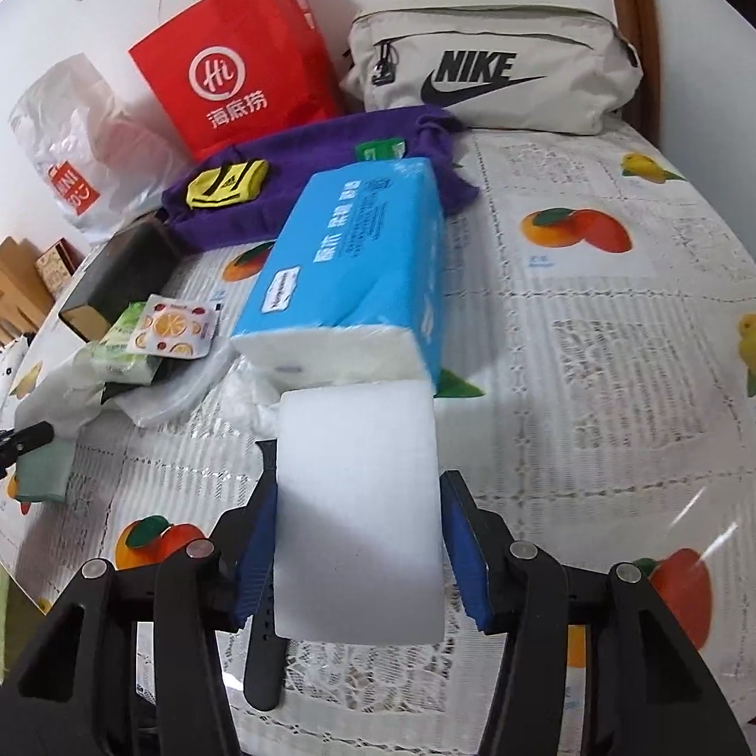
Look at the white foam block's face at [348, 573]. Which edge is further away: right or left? left
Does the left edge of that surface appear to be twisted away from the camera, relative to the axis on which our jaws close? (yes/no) yes
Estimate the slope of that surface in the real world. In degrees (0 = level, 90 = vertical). 16 degrees
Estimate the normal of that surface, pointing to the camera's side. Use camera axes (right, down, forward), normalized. [-0.18, -0.30, -0.94]
